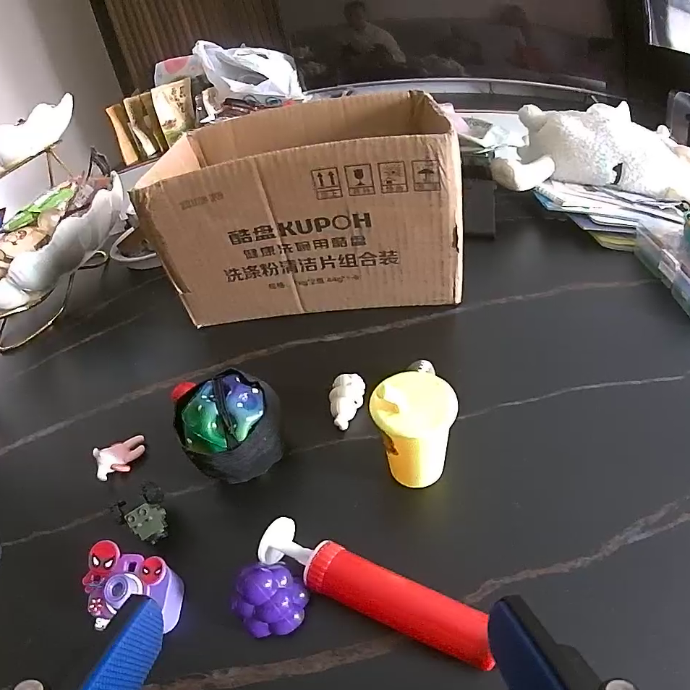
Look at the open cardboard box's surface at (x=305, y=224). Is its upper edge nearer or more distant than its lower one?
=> nearer
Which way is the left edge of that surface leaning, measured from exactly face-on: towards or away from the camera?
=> away from the camera
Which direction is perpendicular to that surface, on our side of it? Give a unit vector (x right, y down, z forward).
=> x=-0.08, y=0.72, z=-0.69
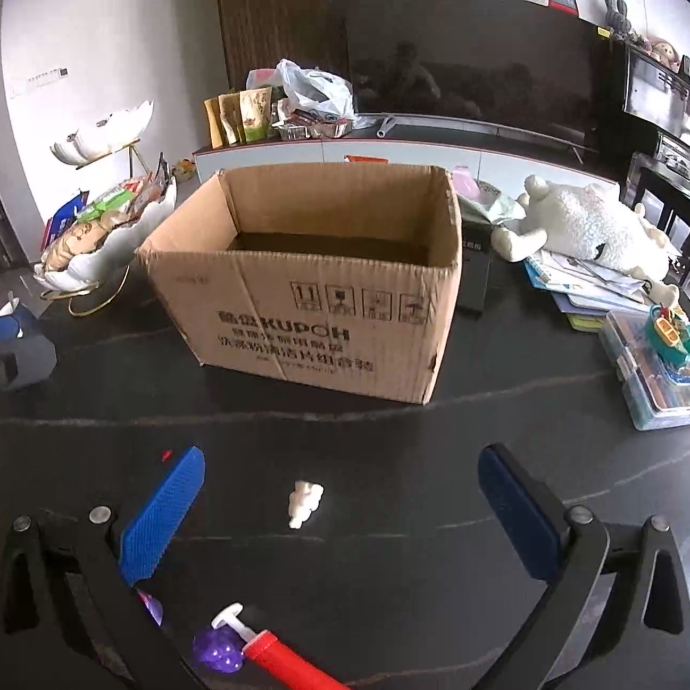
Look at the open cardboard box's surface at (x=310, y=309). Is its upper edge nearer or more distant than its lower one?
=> nearer
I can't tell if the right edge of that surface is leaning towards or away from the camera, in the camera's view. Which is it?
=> towards the camera
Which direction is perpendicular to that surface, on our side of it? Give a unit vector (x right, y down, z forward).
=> x=-0.24, y=0.79, z=-0.57
